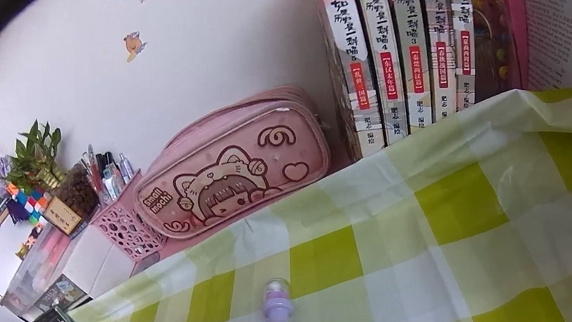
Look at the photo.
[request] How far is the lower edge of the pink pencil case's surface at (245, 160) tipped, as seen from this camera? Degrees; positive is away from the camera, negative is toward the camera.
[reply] 22
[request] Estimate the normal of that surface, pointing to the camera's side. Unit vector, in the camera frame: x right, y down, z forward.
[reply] x=0.03, y=0.37, z=-0.93
